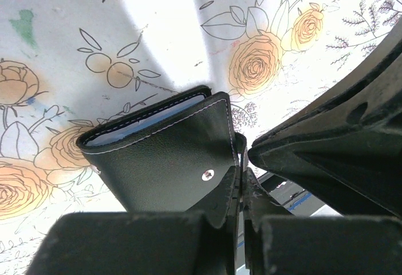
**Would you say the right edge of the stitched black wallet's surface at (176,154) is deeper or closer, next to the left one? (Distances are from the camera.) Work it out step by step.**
Normal (right, down, forward): [0.47, 0.49, -0.74]
Result: deeper

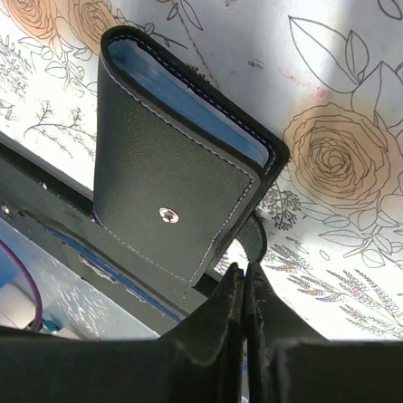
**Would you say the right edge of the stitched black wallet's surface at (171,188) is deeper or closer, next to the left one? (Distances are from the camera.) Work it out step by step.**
Normal (right, down, forward): [-0.53, 0.61, -0.58]
Result: closer

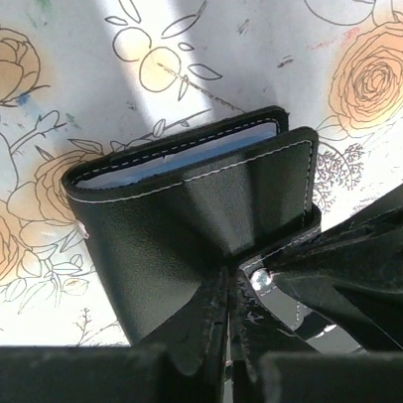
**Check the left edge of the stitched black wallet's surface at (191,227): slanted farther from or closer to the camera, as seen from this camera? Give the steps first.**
Normal (right, down, forward): [0.32, 0.55, -0.77]
Result: closer

